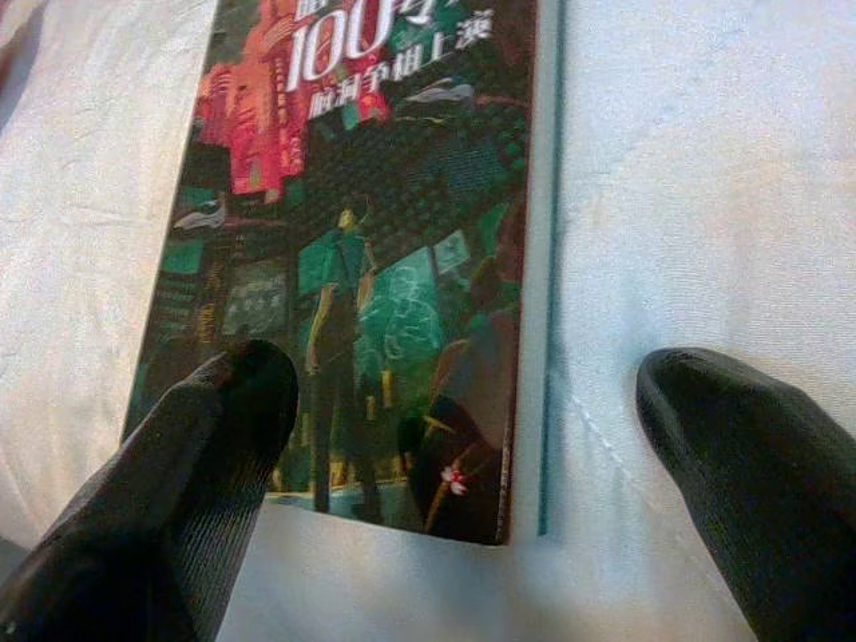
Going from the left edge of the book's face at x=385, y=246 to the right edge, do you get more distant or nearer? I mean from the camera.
nearer

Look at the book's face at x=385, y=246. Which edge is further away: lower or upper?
the upper edge

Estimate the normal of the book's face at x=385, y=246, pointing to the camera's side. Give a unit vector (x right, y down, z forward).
[-0.56, -0.22, -0.80]

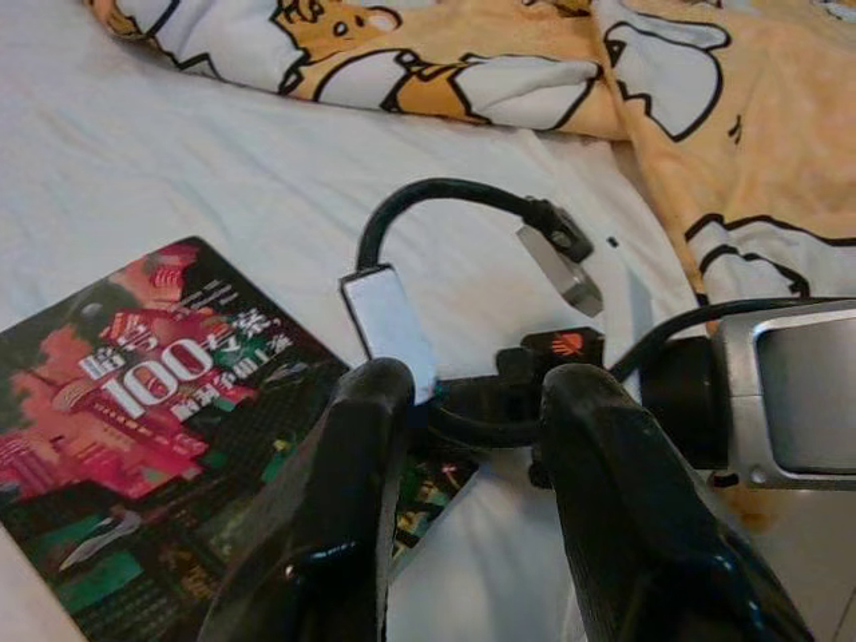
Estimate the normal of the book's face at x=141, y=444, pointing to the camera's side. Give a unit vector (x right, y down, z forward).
[0.12, -0.62, -0.78]

